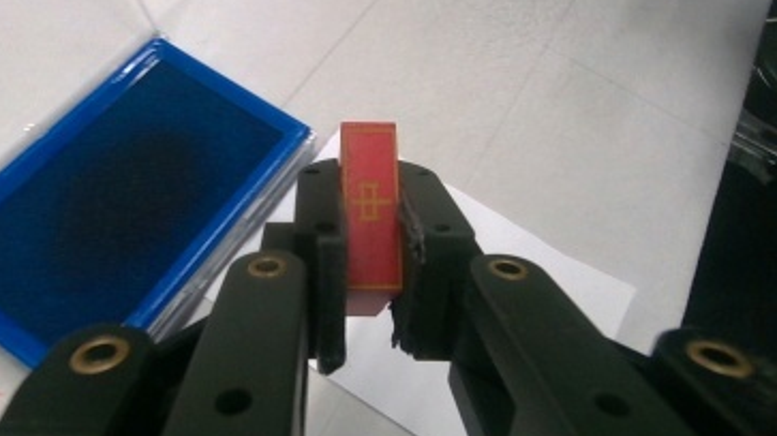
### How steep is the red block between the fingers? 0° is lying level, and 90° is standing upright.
9 deg

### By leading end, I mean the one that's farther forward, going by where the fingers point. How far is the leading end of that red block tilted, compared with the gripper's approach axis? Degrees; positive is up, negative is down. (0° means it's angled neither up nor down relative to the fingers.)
59

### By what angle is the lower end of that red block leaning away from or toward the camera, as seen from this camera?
toward the camera by 17 deg

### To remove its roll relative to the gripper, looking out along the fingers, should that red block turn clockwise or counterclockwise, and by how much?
turn it clockwise by 2 deg

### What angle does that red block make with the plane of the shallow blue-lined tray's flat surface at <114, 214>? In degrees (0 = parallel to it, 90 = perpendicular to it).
9 deg

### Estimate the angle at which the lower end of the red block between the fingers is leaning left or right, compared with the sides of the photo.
right by 4 deg

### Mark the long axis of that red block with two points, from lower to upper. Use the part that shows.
<378, 315> and <366, 121>

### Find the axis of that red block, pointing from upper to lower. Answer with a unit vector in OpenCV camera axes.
(0.07, 0.96, -0.28)

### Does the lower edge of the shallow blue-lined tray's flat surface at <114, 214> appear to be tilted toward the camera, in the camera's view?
yes

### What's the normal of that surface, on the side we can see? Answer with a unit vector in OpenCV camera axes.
(0.21, -0.44, -0.87)

